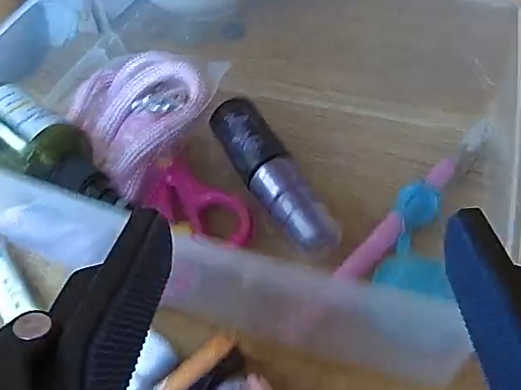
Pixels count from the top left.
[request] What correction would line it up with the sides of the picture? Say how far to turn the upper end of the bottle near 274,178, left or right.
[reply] turn it right by 35 degrees
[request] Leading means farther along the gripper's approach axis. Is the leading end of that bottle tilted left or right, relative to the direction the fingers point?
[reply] left
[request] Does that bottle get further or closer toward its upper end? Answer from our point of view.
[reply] further
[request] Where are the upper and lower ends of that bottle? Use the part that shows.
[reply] 222,103 and 327,252
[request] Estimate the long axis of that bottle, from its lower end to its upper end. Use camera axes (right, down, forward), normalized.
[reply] x=-0.50, y=-0.75, z=0.44
